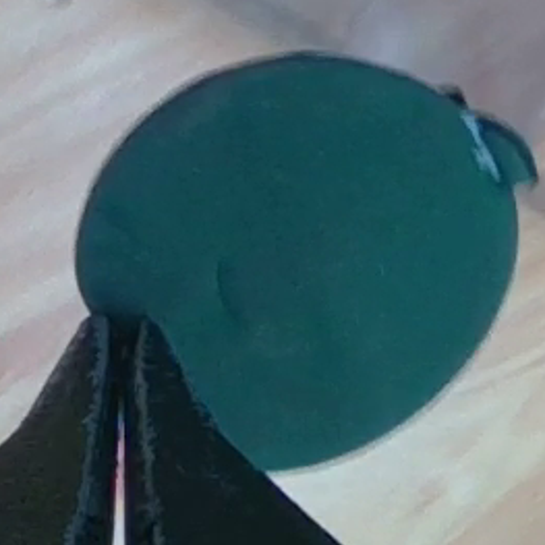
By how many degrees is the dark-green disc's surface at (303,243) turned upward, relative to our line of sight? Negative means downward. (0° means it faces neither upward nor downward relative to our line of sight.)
-8
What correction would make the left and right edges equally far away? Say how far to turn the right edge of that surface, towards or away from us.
Turn it towards us by 12°
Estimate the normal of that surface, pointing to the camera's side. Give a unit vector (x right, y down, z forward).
x=0.18, y=0.16, z=-0.97
